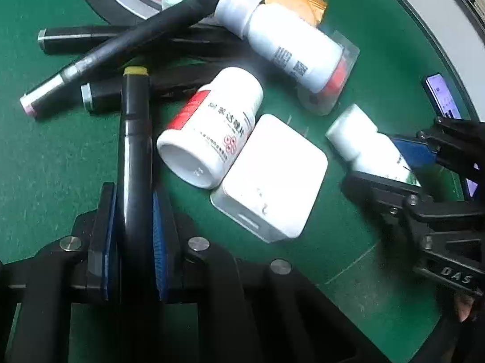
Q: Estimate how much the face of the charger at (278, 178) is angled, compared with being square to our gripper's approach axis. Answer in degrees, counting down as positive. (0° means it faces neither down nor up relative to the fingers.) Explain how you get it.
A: Normal (right, down, forward): x=0.37, y=-0.26, z=-0.89
Fingers: x=-0.38, y=-0.45, z=0.81
Result: -42
